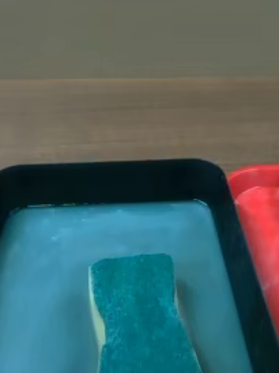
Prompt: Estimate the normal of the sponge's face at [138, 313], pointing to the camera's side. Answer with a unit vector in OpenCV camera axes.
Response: (-0.02, -0.78, -0.62)

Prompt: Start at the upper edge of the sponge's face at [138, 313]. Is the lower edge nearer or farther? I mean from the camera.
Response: Nearer

